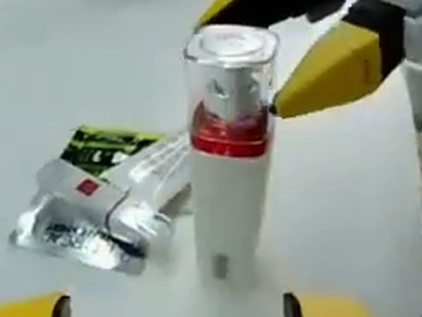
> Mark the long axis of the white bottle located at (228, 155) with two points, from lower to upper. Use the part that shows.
(228, 285) and (223, 26)
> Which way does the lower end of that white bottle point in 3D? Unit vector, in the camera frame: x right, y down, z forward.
(0.05, 0.81, 0.59)
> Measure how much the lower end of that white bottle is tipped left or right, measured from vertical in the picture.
right by 1°
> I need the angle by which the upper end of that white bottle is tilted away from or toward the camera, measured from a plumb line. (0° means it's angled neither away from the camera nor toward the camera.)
away by 4°
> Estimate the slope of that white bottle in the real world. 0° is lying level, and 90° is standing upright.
85°
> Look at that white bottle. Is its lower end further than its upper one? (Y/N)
Y
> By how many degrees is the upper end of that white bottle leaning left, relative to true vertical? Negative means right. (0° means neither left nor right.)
3
